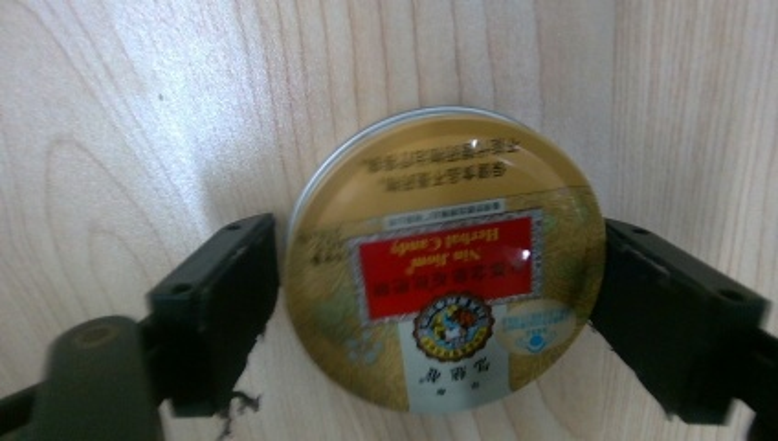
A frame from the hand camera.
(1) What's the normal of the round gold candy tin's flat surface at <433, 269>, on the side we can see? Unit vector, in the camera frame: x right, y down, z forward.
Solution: x=0.11, y=0.33, z=-0.94
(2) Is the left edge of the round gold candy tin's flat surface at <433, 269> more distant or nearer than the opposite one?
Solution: Nearer.
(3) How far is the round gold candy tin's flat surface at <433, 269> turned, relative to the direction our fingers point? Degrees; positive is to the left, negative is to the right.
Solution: -6
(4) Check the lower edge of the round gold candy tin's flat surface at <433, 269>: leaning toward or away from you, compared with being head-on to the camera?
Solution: Away from me.
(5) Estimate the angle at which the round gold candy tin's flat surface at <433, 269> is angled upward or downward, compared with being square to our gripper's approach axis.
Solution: 1 deg downward.
